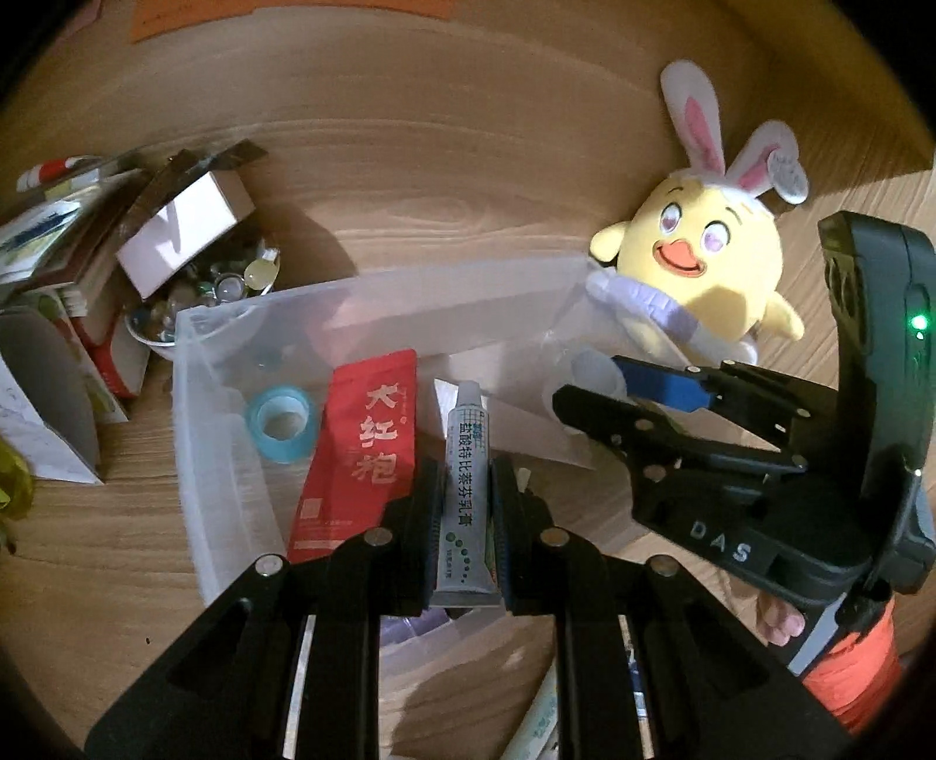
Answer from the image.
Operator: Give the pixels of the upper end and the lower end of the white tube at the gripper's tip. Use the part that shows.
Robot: (469, 381) and (462, 608)
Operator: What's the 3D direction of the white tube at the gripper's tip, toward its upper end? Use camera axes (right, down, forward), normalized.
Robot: x=0.02, y=-0.63, z=0.77
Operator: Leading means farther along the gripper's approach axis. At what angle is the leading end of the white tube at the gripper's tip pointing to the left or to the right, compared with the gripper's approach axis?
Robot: 2° right
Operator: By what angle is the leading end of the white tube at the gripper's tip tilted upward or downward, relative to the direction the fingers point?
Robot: 24° up
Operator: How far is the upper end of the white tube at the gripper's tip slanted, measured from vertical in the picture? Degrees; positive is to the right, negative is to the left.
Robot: 2
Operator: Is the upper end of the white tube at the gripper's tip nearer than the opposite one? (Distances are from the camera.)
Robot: no
